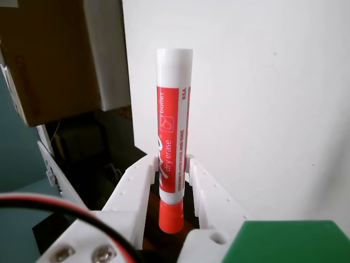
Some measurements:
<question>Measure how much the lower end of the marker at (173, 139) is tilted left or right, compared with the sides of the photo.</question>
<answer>1 deg left</answer>
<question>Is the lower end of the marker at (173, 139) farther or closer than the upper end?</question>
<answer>farther</answer>
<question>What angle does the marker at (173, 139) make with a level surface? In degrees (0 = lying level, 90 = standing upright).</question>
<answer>2 deg</answer>
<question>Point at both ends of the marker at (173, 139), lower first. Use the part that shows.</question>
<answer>(171, 233) and (175, 48)</answer>
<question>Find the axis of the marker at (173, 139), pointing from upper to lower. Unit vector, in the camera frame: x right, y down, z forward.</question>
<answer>[-0.02, 0.91, 0.41]</answer>
